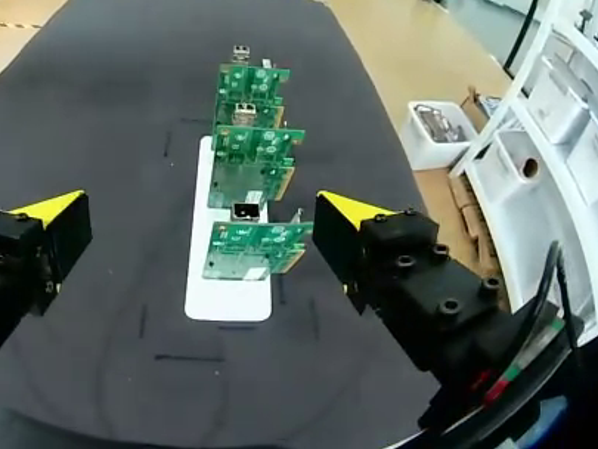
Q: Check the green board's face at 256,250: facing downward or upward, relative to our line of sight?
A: downward
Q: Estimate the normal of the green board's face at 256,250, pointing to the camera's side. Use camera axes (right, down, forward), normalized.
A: x=0.15, y=0.89, z=-0.43
